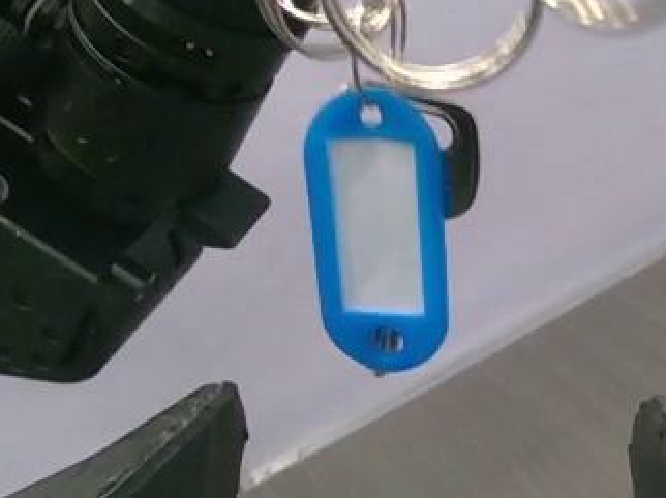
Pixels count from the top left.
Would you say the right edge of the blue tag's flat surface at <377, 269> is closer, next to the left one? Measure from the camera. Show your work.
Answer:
Normal (right, down, forward): (-0.18, 0.45, -0.87)
Result: Yes
